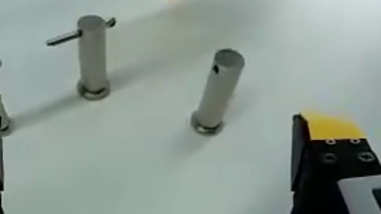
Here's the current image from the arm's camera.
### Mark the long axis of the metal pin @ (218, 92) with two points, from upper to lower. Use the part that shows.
(233, 50) and (201, 133)

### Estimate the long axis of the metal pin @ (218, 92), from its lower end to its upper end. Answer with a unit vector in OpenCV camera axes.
x=0.19, y=-0.64, z=-0.75

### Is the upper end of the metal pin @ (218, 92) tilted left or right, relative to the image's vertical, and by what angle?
Right by 21 degrees

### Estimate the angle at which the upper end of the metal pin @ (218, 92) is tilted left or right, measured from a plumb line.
0 degrees

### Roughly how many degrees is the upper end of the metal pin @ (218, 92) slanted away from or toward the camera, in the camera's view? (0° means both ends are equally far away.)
Toward by 45 degrees

